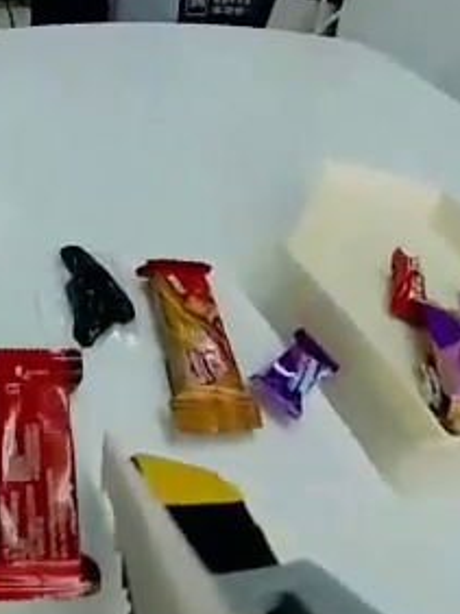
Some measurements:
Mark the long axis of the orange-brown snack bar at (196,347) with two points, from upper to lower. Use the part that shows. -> (170,254) and (218,442)
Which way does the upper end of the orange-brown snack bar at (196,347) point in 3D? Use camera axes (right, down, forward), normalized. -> x=-0.28, y=-0.76, z=0.59
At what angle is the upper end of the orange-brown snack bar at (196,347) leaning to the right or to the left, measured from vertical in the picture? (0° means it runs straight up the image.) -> 14 degrees to the left.
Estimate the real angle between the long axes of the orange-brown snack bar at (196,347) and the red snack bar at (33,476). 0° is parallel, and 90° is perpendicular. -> 4 degrees.
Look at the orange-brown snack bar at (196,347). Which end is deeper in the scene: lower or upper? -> The upper end.
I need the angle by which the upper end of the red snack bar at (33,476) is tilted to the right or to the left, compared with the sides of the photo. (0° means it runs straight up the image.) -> 4 degrees to the left.
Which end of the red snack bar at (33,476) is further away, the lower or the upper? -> The upper end.
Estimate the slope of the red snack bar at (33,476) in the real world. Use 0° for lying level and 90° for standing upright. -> 2 degrees.
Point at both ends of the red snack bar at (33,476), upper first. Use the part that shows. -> (25,348) and (42,601)
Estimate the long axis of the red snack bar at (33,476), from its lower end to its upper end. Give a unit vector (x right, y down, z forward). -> x=-0.34, y=-0.77, z=0.54
